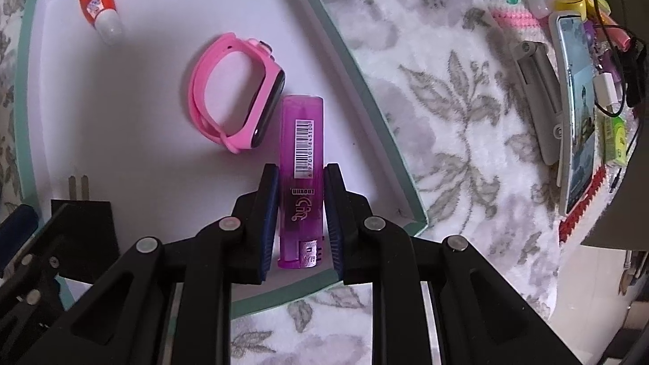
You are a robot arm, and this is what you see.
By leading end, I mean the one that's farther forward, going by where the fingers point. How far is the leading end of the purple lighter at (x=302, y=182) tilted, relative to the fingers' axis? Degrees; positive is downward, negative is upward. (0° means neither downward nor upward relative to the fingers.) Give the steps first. Ends: upper (x=302, y=95); lower (x=301, y=268)
Axis, lower to upper (right, down, forward): (0.00, -1.00, -0.06)
Fingers: (-0.09, -0.53, 0.84)
Result: -61
